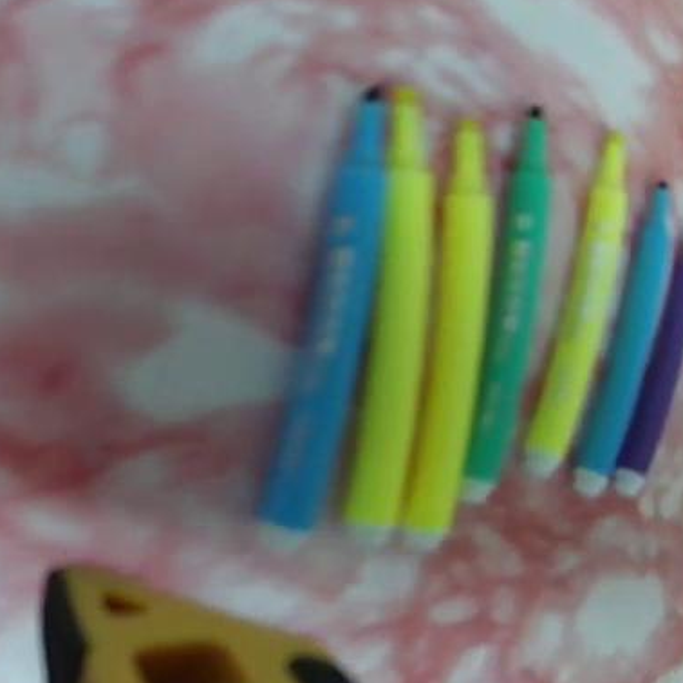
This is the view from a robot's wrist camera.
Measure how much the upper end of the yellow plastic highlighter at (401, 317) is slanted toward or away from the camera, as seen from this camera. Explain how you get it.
Ends: upper (409, 89); lower (362, 542)
Axis, lower to upper (right, down, forward): x=0.12, y=-0.99, z=0.07
Result: away from the camera by 7°
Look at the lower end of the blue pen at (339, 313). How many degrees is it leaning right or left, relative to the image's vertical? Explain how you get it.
Ends: lower (280, 534); upper (372, 86)
Result: left by 12°
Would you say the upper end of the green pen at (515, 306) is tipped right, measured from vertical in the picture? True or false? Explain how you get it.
Ends: upper (530, 106); lower (473, 502)
Result: true
